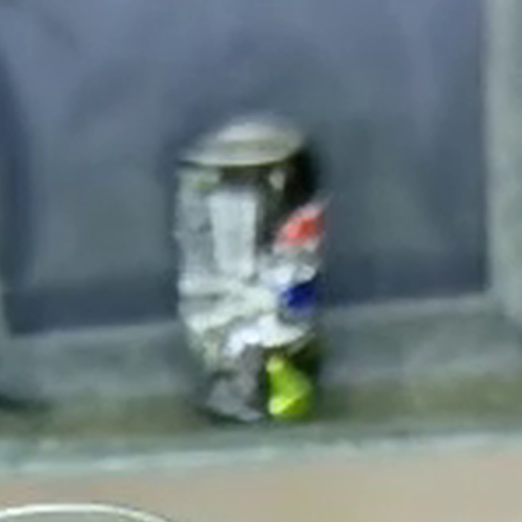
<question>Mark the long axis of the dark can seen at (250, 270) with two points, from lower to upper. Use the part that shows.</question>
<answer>(255, 420) and (242, 120)</answer>
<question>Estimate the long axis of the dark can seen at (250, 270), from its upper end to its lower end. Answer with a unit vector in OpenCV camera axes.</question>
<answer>x=0.03, y=0.93, z=0.37</answer>
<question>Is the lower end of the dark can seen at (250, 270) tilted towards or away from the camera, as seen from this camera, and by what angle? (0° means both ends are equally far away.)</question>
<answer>away from the camera by 23 degrees</answer>
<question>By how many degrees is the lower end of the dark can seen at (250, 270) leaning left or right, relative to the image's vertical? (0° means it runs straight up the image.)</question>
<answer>right by 2 degrees</answer>
